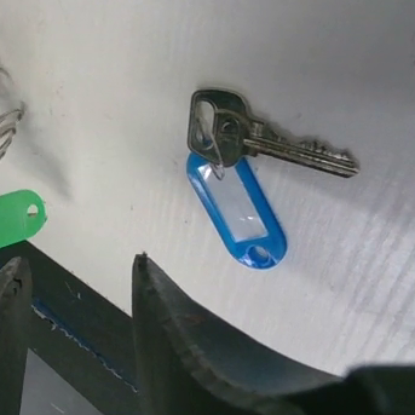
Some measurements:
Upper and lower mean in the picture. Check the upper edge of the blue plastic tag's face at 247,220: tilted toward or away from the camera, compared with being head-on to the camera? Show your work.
Normal (right, down, forward): (-0.50, 0.46, -0.73)
Result: Toward.
